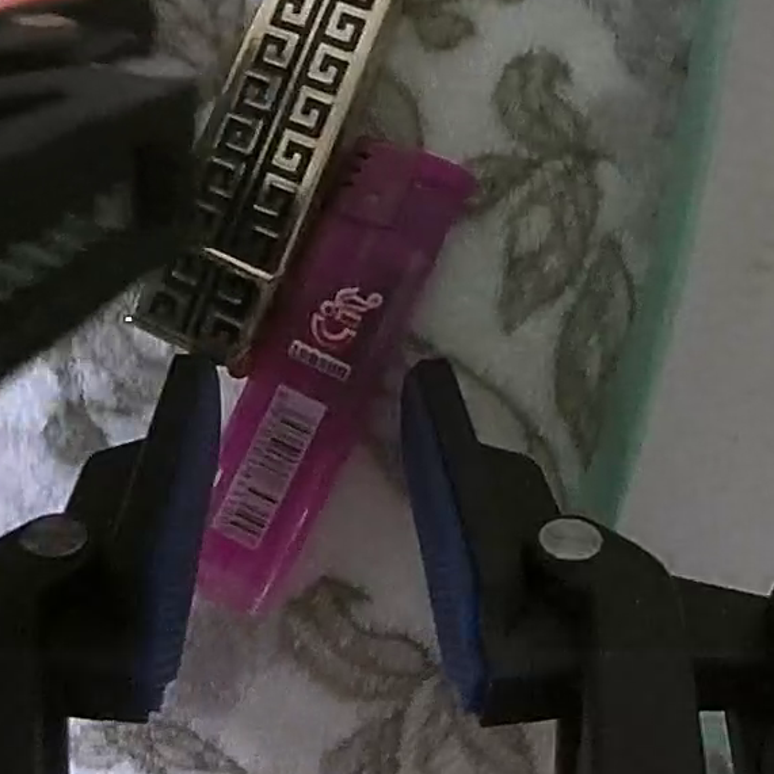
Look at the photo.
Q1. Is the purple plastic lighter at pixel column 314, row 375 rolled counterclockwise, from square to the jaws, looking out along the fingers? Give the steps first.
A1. Ends: upper column 402, row 142; lower column 222, row 604
Axis, lower to upper (right, down, forward): (0.35, -0.93, -0.09)
Fingers: (-0.10, -0.50, 0.86)
Result: No.

